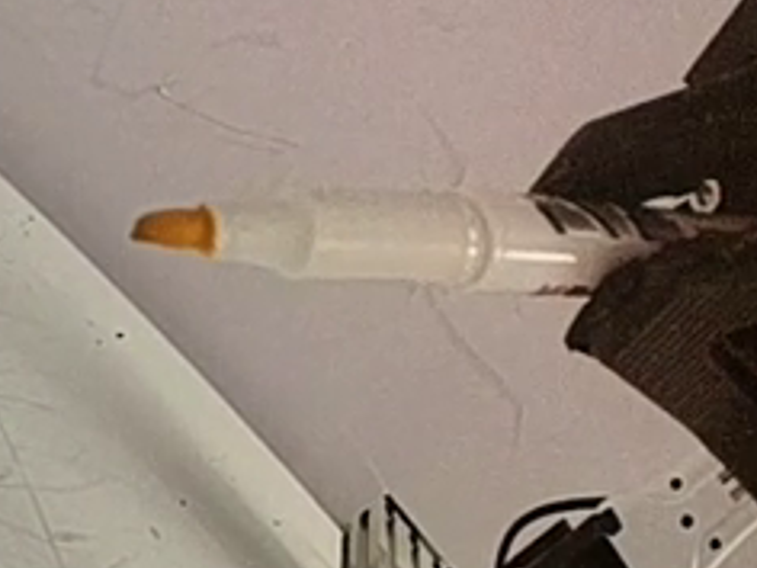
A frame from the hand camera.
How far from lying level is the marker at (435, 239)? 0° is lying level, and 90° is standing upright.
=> 34 degrees
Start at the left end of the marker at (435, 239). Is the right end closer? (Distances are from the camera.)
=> no
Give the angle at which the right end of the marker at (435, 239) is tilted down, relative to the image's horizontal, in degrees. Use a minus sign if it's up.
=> 1
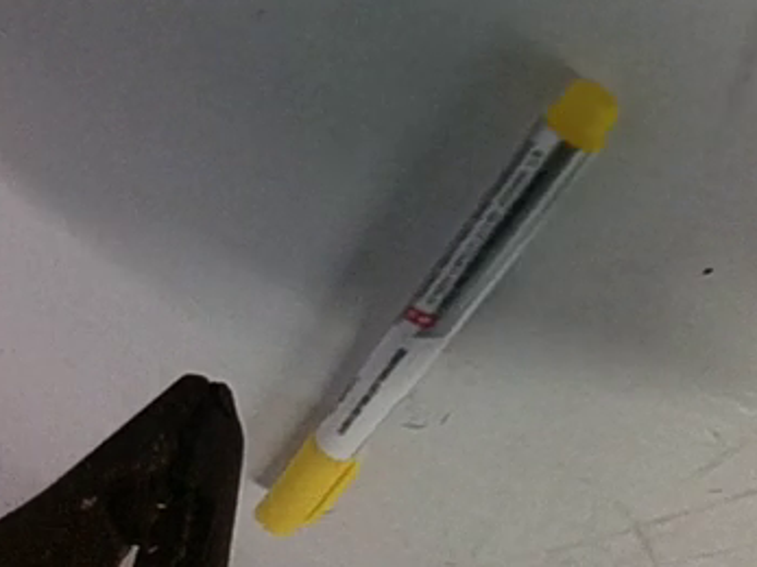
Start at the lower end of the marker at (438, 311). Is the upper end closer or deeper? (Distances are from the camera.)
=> closer
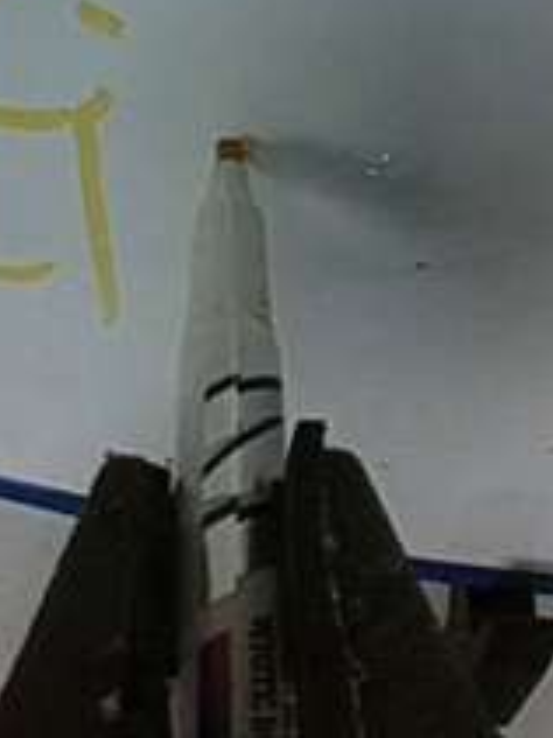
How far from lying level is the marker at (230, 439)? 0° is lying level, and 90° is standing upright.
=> 42 degrees
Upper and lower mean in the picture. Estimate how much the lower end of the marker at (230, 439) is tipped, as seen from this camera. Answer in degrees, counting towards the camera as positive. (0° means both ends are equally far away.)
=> 52
